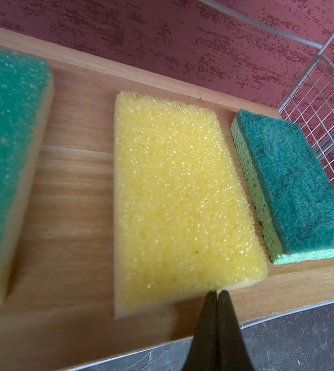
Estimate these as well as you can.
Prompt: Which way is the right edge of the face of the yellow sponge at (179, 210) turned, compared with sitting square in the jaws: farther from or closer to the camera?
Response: Farther.

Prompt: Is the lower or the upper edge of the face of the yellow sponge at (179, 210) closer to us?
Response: Lower.

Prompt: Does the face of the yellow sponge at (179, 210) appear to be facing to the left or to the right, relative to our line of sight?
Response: Right.

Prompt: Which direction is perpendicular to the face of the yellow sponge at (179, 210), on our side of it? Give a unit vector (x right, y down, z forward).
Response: (0.21, -0.55, -0.81)

